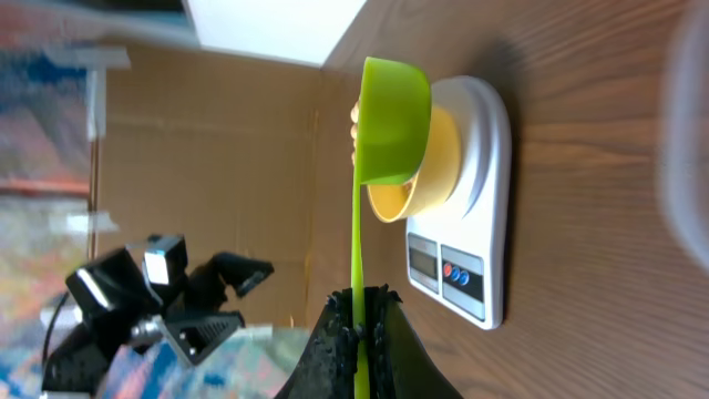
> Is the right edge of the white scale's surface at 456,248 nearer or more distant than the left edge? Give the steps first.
Normal (right, down, forward): x=-0.95, y=0.07, z=-0.30
Result: Nearer.
